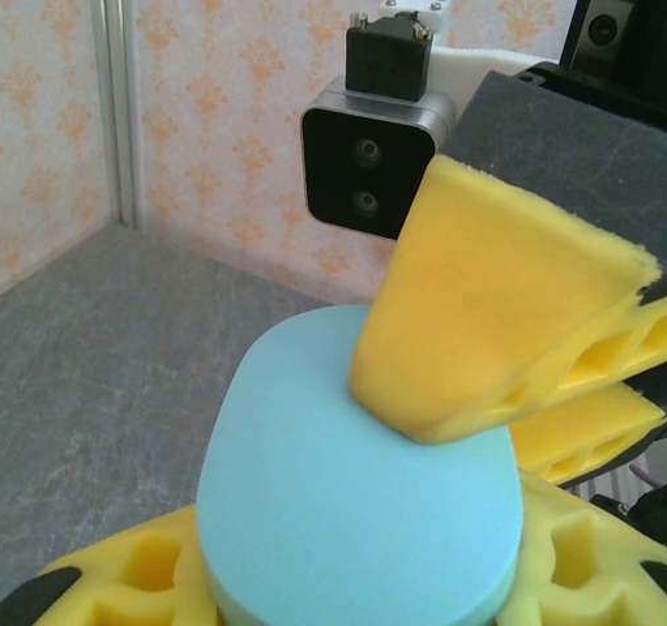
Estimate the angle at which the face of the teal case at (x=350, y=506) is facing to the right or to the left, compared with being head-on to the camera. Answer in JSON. {"direction": "right", "degrees": 3}
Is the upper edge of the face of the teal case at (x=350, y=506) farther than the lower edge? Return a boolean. true
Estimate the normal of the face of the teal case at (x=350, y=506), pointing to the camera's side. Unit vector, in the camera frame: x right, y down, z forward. (0.03, -0.74, -0.67)
